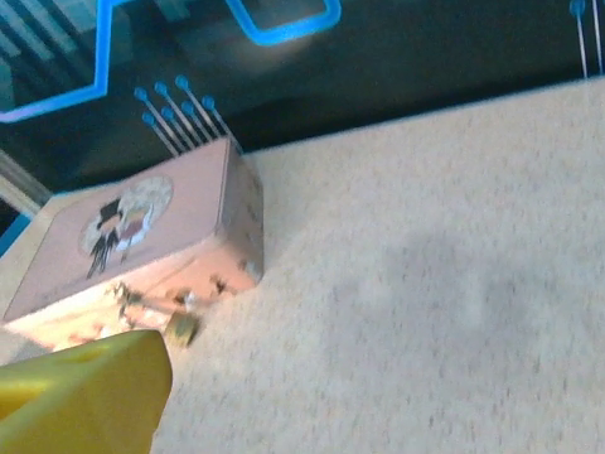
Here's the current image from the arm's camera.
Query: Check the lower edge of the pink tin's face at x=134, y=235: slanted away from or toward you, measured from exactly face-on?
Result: toward
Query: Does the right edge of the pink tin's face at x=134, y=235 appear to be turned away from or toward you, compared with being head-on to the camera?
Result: toward
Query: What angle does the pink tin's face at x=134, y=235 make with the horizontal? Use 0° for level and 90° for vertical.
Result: 0 degrees
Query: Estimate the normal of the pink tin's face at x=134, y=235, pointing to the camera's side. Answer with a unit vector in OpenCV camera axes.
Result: [-0.46, -0.62, -0.64]
